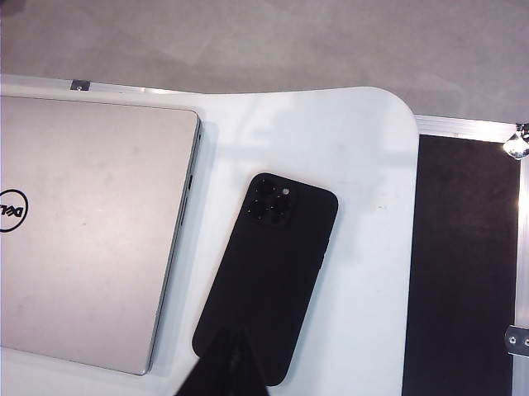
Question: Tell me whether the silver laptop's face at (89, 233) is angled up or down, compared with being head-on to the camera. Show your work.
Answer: Normal (right, down, forward): [-0.15, -0.24, -0.96]
Result: up

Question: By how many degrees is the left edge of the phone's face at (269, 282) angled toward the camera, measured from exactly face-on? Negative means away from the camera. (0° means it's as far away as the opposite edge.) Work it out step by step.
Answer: Normal (right, down, forward): [-0.04, -0.22, -0.97]
Result: -1

